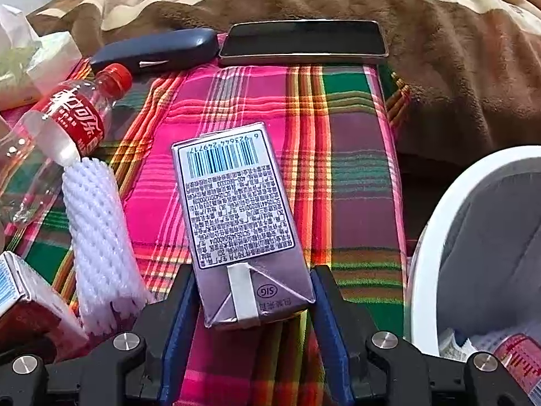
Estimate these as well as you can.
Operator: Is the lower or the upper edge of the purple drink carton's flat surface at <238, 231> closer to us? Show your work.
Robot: Normal (right, down, forward): x=0.01, y=-0.36, z=-0.93
Result: lower
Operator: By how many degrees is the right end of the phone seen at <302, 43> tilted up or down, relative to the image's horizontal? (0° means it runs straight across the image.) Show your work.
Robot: Ends: right <387, 46>; left <216, 45>
Result: 0°
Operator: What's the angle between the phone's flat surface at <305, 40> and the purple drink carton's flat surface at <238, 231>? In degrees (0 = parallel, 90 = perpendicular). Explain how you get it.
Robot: Normal (right, down, forward): x=-0.12, y=-0.55, z=-0.83
Other normal: x=0.01, y=-0.36, z=-0.93
Result: 14°
